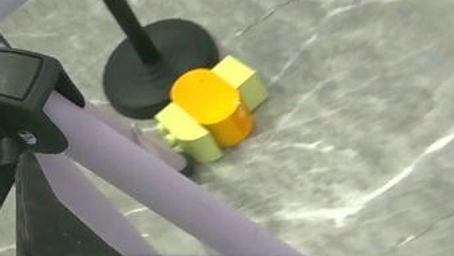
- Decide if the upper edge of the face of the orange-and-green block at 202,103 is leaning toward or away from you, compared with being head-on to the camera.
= Away.
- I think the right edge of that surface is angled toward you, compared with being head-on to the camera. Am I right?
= Yes.
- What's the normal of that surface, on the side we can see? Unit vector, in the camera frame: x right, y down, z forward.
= [-0.34, -0.52, -0.79]
